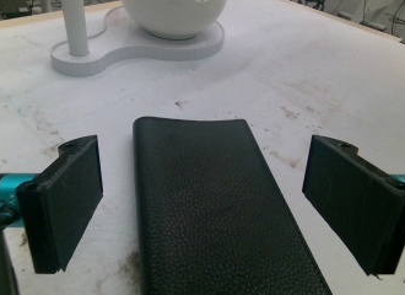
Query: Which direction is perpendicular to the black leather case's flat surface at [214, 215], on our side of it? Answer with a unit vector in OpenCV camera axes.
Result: [0.19, -0.72, -0.67]
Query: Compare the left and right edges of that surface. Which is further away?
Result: The right edge
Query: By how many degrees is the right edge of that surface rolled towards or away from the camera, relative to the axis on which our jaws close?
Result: 7 deg away from the camera
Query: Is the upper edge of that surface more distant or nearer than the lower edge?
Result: More distant
